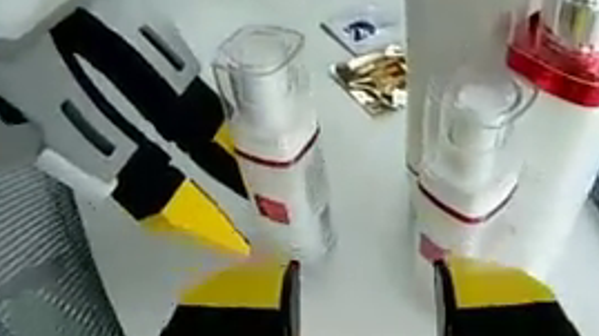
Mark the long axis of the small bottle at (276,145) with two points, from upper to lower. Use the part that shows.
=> (247,26) and (310,262)
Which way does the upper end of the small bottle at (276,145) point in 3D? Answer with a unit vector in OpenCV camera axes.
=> x=-0.16, y=-0.70, z=-0.70
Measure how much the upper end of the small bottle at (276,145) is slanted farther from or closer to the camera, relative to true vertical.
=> farther by 3 deg
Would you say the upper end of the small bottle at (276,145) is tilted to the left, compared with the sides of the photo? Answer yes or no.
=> yes
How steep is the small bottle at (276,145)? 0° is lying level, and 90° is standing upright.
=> 87 deg
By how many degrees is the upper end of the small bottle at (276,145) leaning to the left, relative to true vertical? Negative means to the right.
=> 1
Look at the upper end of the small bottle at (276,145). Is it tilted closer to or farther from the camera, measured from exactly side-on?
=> closer
